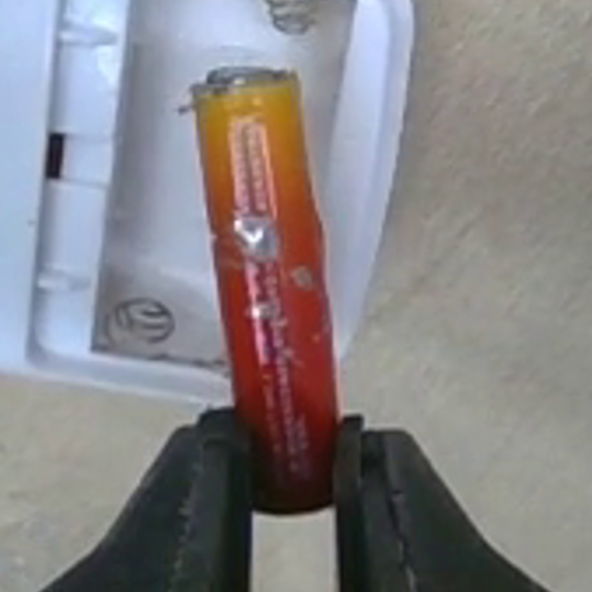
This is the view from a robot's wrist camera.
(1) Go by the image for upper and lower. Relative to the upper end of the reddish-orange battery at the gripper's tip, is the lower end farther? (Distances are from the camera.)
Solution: Yes
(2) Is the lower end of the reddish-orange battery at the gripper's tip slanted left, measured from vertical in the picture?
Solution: No
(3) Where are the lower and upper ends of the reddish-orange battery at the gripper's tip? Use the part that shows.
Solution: [306, 511] and [242, 68]
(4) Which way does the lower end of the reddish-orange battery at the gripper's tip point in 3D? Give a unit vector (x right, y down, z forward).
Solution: x=0.14, y=0.97, z=0.18
